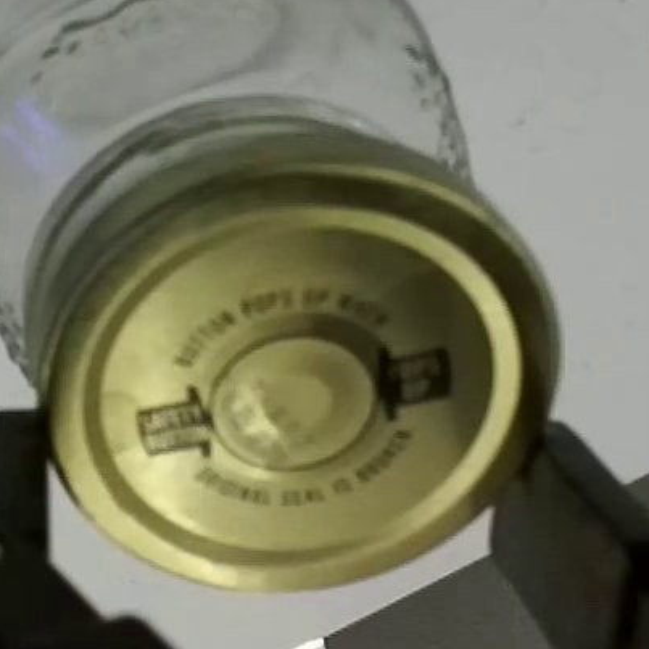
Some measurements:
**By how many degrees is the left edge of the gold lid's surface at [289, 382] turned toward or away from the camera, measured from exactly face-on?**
9 degrees toward

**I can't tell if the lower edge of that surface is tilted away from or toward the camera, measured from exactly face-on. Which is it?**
away

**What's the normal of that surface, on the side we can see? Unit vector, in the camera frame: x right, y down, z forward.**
(0.18, 0.36, -0.91)

